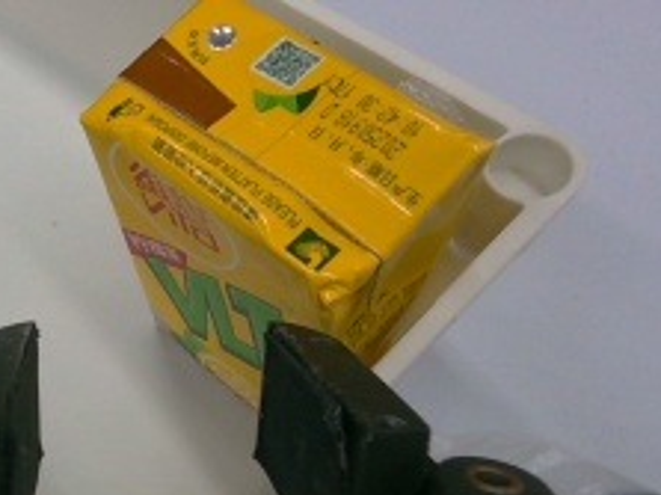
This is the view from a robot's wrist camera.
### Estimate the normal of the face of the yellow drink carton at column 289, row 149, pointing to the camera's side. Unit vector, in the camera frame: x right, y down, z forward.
x=0.07, y=-0.45, z=-0.89

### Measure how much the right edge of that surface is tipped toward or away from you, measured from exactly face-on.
0 degrees.

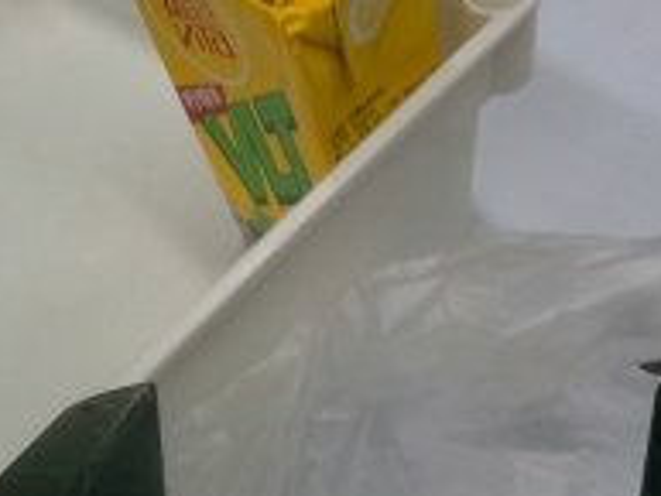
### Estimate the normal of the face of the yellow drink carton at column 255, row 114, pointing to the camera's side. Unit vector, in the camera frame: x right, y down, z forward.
x=-0.65, y=0.64, z=-0.42

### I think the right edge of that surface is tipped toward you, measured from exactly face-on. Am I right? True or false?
True.

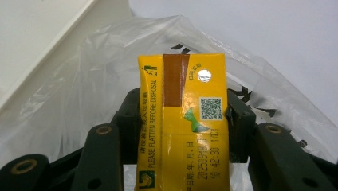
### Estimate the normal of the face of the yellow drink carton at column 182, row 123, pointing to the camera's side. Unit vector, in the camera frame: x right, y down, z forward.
x=-0.04, y=-0.23, z=-0.97

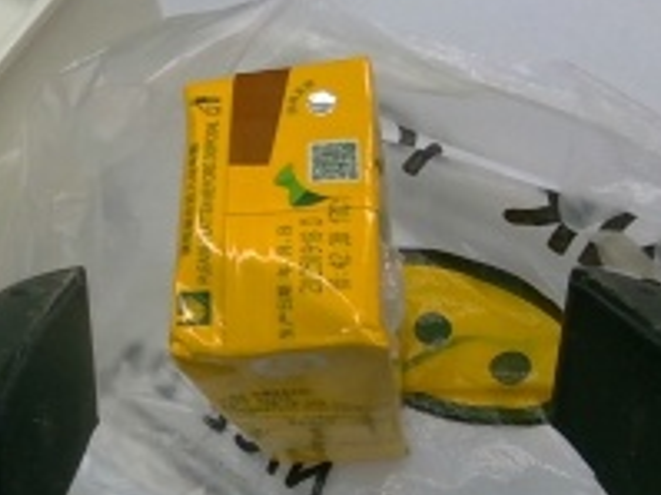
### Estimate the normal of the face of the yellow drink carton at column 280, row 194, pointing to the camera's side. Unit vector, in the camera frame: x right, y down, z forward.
x=-0.08, y=-0.46, z=-0.88

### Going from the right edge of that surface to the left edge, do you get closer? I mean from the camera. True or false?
False.

